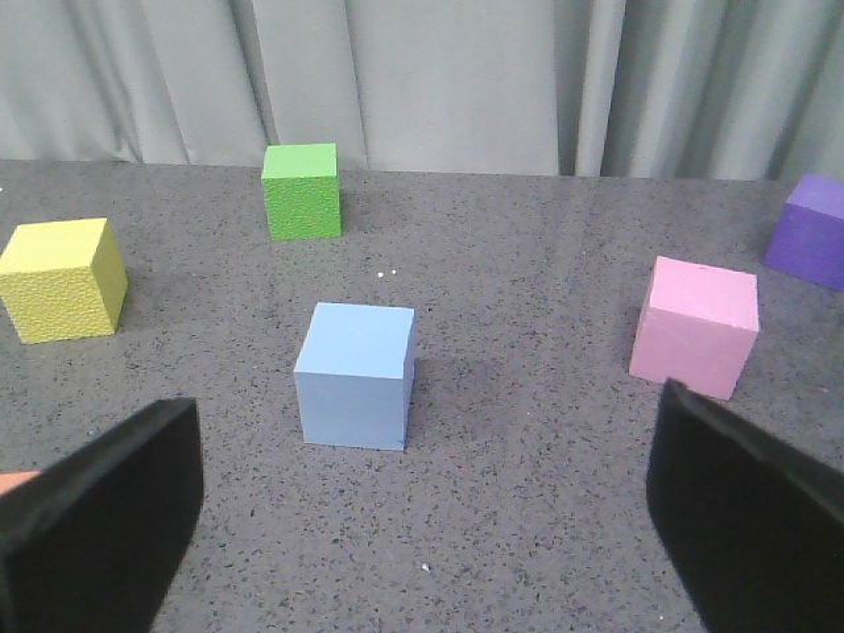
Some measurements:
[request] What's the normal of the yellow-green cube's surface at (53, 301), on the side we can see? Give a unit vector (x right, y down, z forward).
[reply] [0.21, 0.64, -0.74]
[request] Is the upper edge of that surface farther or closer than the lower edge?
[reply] closer
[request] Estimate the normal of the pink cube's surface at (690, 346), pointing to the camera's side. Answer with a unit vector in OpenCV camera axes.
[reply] [-0.37, 0.60, -0.71]
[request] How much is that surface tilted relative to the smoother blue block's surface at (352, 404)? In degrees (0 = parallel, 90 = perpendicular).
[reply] 16°
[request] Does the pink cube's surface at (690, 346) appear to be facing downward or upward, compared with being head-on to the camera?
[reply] down
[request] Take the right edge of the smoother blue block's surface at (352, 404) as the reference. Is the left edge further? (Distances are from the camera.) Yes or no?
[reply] yes
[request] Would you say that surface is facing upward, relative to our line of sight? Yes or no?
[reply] no
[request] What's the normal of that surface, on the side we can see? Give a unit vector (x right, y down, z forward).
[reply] [-0.10, 0.65, -0.76]
